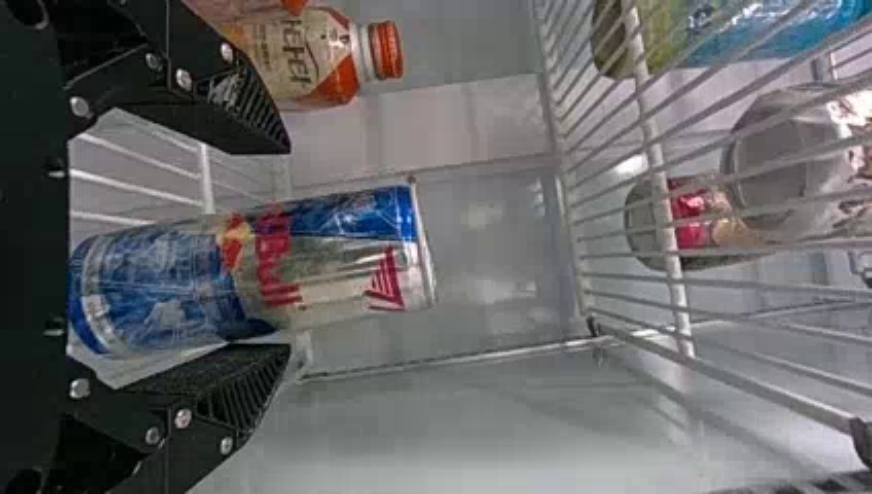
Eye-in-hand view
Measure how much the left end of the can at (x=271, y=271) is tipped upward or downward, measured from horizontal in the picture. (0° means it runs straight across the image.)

Downward by 12 deg

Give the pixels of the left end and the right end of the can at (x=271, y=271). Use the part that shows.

(x=69, y=313) and (x=427, y=239)

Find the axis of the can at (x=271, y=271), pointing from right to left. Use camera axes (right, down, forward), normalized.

[-0.98, 0.20, 0.00]

